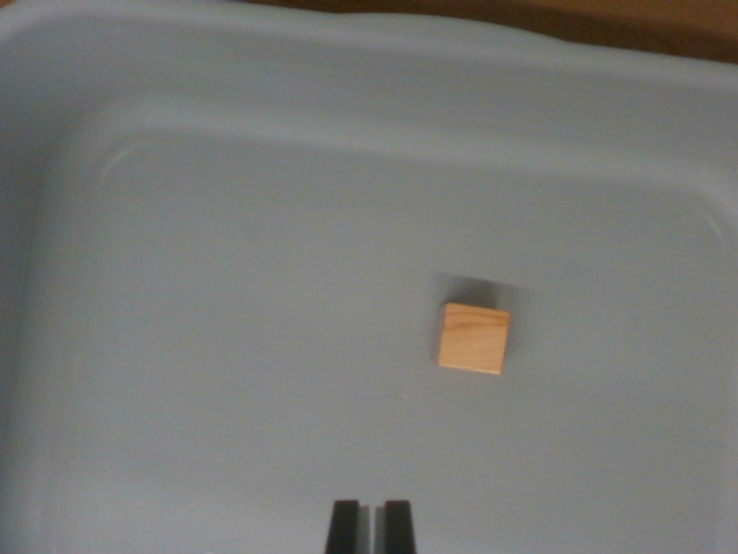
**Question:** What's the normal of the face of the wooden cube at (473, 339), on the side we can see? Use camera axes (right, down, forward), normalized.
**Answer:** [0.02, -0.07, -1.00]

